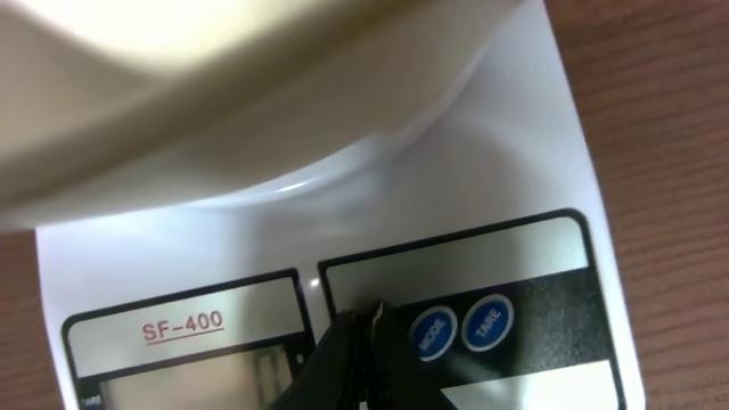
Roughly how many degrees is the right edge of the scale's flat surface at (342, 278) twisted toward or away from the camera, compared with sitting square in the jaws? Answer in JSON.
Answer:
{"direction": "toward", "degrees": 4}
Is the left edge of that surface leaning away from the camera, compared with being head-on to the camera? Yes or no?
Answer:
yes
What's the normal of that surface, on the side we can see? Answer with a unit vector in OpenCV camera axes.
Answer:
[-0.09, -0.01, -1.00]
